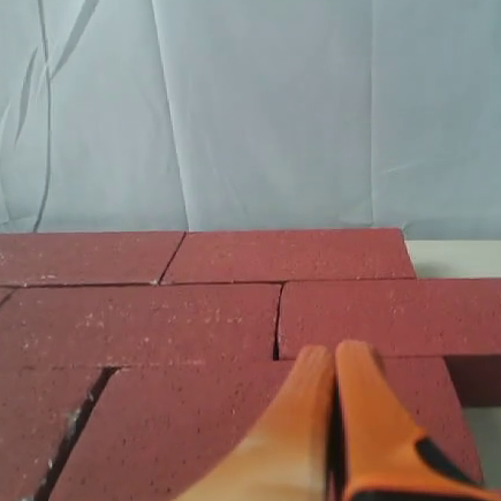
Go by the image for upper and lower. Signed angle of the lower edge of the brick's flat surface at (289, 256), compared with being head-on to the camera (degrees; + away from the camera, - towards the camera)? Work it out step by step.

Normal (right, down, forward): [-0.07, -0.90, -0.44]
Result: -63

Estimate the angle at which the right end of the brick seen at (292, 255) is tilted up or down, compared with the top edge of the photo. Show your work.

Ends: right (414, 251); left (164, 259)
Result: up by 2 degrees

